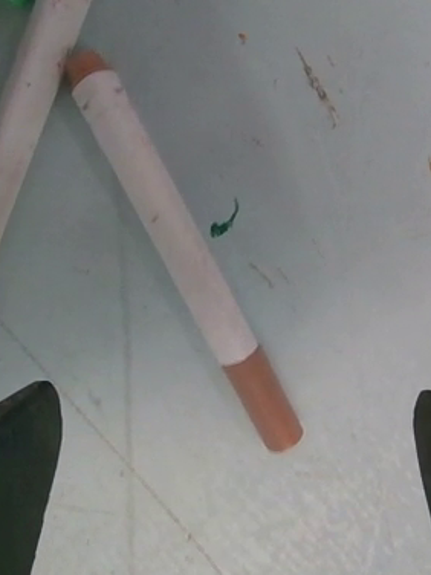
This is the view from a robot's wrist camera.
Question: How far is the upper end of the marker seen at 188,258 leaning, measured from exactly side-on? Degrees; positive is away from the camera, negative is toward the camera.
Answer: -1

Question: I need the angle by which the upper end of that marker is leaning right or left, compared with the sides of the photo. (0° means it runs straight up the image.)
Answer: 28 degrees left.

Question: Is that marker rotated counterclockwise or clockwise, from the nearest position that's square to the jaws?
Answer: Counterclockwise.

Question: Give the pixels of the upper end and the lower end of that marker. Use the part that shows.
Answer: 77,53 and 290,447

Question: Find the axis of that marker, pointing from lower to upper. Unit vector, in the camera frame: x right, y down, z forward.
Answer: x=-0.47, y=-0.88, z=-0.07

